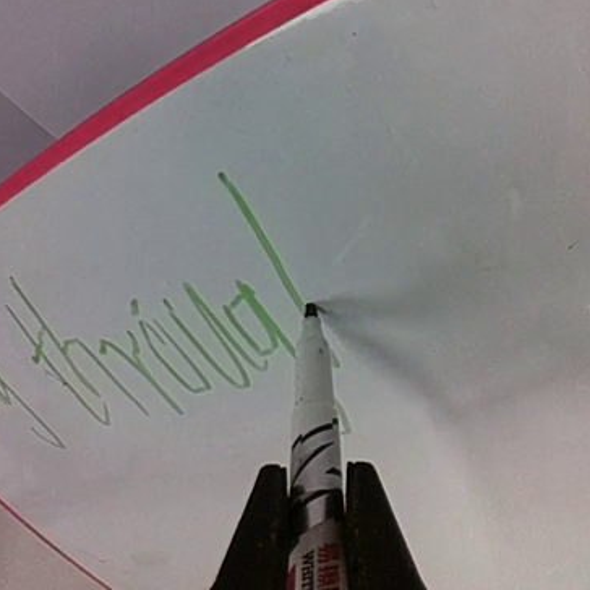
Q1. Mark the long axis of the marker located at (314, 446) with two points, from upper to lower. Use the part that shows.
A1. (314, 303) and (315, 589)

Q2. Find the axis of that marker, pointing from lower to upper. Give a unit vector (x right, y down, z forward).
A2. (0.03, -0.40, 0.92)

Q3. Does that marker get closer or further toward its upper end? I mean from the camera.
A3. further

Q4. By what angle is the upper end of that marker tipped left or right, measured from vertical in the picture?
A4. 0°

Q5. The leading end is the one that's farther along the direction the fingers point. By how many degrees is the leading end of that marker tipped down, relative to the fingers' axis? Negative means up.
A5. 12

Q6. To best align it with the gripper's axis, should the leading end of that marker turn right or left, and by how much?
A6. turn it 1° right

